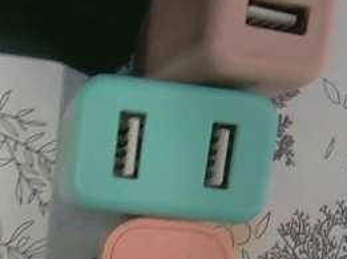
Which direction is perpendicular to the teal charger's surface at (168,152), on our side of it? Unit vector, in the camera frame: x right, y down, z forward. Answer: (0.25, -0.10, -0.96)
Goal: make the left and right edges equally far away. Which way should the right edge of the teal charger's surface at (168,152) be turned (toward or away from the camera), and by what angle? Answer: turn it 14° toward the camera
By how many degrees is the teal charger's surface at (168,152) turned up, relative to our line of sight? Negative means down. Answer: 3
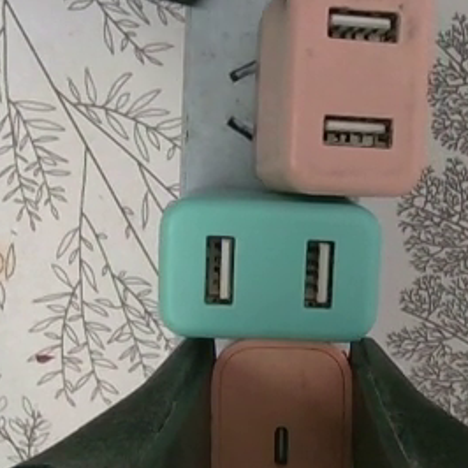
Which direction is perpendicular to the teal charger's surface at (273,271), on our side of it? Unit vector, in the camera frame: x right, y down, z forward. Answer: (-0.02, 0.04, -1.00)
